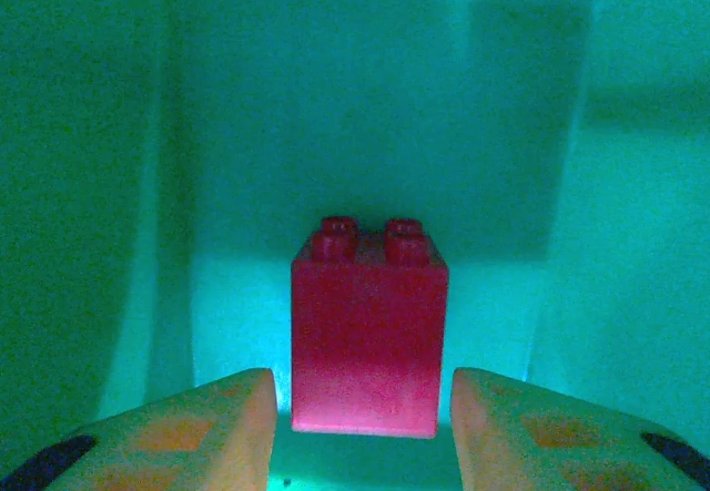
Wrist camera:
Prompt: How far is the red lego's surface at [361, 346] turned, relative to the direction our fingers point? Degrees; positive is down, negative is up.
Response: -18

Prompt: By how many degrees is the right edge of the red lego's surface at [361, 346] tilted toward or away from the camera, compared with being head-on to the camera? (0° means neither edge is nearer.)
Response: toward by 1°

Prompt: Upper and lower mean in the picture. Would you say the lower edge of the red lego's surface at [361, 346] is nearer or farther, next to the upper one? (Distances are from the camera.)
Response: farther

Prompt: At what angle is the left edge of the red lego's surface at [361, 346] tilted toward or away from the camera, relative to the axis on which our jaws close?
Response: away by 1°

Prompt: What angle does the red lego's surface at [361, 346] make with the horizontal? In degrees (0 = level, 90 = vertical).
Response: 6°

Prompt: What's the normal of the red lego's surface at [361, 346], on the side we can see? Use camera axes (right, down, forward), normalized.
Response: x=-0.04, y=0.18, z=-0.98

